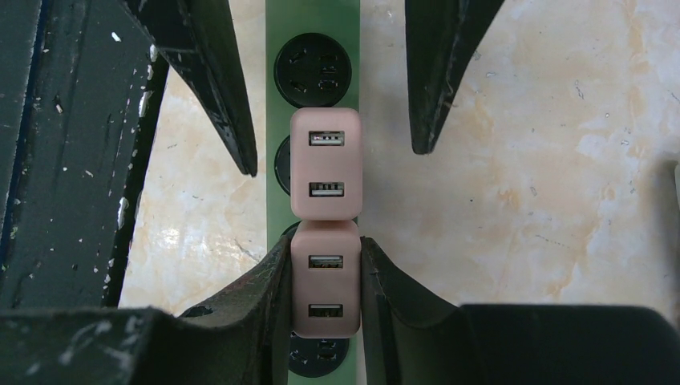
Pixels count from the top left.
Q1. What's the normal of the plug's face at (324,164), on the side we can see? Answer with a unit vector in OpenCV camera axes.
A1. x=0.04, y=0.05, z=-1.00

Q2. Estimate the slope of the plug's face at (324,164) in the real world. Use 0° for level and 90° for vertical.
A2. 2°

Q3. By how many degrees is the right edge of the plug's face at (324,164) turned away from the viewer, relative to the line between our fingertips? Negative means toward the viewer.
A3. 2

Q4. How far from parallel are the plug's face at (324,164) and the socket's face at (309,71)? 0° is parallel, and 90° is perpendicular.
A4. 2°

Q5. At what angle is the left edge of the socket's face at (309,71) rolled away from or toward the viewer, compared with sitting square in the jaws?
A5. 0°

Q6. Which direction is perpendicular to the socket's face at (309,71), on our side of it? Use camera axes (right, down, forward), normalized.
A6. x=0.01, y=0.03, z=-1.00

